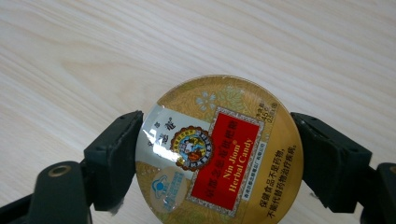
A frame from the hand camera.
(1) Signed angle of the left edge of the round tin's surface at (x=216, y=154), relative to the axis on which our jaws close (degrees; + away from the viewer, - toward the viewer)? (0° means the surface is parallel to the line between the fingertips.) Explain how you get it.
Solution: Normal (right, down, forward): (-0.02, -0.11, -0.99)
Line between the fingertips: (1.00, 0.01, 0.01)
Result: 2
